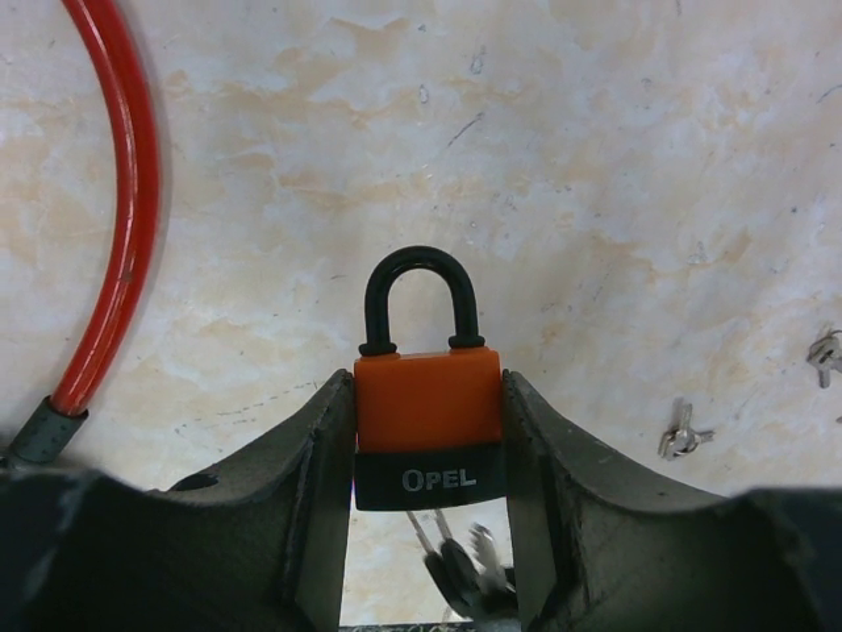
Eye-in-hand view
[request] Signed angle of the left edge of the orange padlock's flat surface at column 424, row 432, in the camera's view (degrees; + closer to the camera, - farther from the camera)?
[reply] 4
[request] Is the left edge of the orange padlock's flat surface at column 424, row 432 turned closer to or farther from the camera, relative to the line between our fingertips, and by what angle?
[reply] 6 degrees closer.
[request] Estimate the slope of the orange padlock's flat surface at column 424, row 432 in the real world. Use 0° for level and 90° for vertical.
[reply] 30 degrees.
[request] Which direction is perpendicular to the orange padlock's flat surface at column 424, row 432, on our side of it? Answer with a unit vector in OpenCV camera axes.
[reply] x=0.06, y=-0.07, z=-1.00
